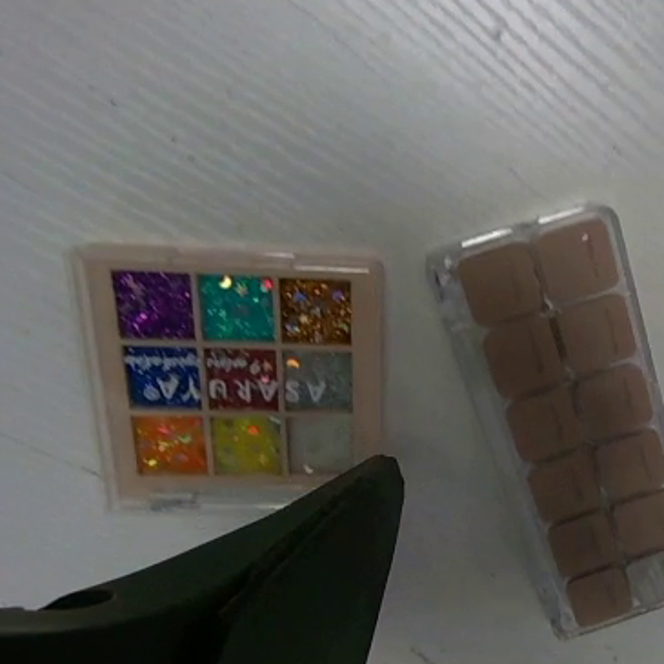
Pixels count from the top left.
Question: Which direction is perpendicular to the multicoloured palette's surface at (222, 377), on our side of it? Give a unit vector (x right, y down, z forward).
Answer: [-0.13, 0.30, -0.95]

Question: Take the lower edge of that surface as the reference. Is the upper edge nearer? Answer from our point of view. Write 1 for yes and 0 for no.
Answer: 1

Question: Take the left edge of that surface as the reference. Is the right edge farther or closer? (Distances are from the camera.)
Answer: Closer.

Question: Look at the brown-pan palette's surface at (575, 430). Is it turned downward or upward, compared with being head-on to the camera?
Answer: Downward.

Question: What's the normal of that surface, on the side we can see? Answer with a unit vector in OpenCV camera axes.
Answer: [-0.16, 0.28, -0.95]

